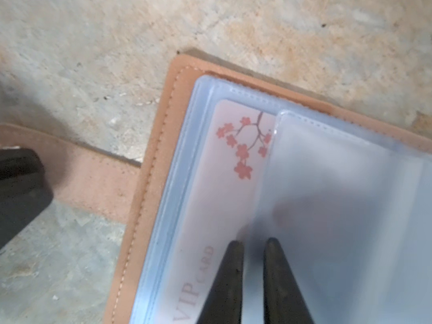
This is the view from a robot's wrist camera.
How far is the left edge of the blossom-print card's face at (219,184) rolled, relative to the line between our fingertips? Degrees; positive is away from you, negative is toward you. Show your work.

Normal (right, down, forward): x=-0.14, y=0.24, z=-0.96
Line between the fingertips: x=0.99, y=0.02, z=-0.13
Result: 1

